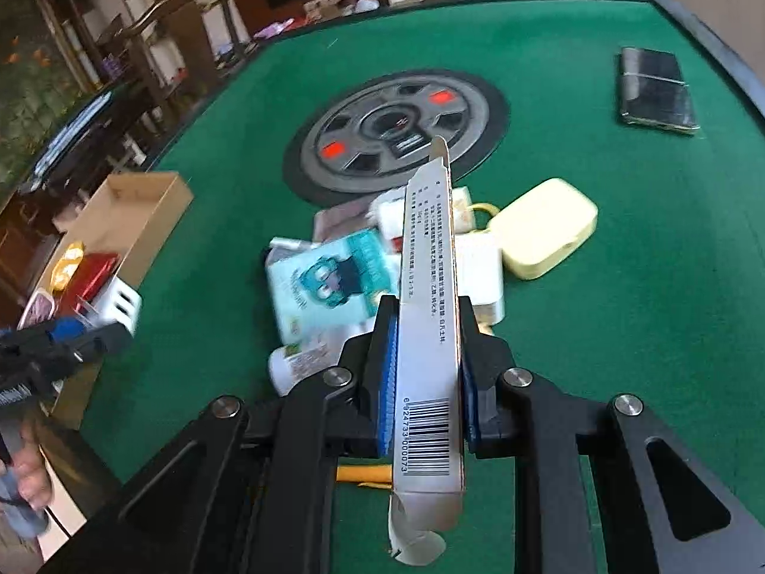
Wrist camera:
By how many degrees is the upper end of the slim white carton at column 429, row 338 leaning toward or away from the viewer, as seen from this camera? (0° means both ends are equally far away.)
Away from the viewer by 40 degrees

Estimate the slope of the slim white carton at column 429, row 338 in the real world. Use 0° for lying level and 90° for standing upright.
6 degrees

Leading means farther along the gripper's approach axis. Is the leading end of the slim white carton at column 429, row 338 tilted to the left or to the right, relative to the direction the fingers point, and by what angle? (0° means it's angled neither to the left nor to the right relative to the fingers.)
To the right by 1 degree

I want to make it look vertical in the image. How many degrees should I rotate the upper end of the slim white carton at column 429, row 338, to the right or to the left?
0 degrees

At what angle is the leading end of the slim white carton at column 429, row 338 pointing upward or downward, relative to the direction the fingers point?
Upward by 27 degrees

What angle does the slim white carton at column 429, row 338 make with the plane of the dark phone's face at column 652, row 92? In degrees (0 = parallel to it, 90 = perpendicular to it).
6 degrees

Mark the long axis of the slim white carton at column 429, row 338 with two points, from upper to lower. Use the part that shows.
column 428, row 140 and column 428, row 531

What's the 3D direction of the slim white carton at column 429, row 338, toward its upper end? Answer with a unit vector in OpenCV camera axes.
x=0.08, y=-0.80, z=0.59

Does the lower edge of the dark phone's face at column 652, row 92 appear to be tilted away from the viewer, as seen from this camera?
Nope

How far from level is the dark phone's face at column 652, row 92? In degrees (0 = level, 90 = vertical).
0 degrees

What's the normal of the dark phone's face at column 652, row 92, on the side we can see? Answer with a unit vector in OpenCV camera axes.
x=-0.31, y=-0.50, z=-0.81

